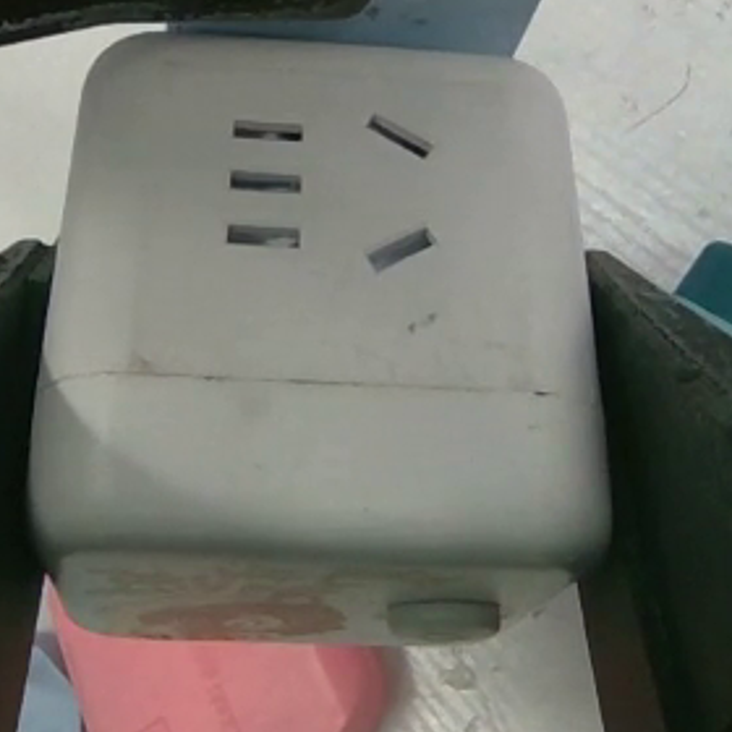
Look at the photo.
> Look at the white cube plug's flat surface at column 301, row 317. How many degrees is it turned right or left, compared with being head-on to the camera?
Right by 3°.
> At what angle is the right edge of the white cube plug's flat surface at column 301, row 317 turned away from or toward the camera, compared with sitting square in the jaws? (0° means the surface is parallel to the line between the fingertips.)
Away from the camera by 4°.
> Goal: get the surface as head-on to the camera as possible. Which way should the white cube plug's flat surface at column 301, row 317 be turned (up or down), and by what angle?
Turn it down by 26°.
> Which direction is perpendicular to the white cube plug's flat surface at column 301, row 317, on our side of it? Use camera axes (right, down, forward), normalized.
(0.10, -0.41, -0.91)
